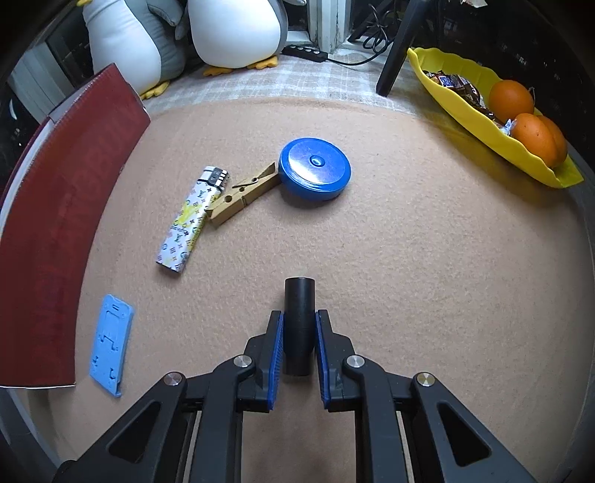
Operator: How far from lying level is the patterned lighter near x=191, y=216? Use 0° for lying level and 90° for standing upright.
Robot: 0°
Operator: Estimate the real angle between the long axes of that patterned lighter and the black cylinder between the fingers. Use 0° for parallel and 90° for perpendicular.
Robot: 18°
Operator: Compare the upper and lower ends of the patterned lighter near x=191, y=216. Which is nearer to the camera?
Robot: the lower end
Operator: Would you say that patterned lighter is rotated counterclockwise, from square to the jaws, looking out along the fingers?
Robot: no
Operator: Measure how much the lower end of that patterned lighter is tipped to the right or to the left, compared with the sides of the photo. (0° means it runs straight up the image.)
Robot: 27° to the left
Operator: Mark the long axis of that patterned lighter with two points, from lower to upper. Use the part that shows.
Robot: x=168, y=268 and x=219, y=167
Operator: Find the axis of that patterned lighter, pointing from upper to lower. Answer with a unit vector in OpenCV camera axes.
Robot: x=-0.32, y=0.89, z=-0.32
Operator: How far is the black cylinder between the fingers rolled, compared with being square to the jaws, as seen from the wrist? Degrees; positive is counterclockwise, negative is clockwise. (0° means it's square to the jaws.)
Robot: -1
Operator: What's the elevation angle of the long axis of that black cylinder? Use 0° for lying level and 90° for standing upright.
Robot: 4°
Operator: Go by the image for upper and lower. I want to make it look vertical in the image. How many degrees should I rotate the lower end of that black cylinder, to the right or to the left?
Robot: turn it 1° to the right
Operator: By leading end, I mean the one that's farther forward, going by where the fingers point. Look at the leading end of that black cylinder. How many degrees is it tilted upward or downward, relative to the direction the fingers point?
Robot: 62° upward
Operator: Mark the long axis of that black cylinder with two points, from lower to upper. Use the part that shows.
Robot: x=298, y=375 and x=300, y=277
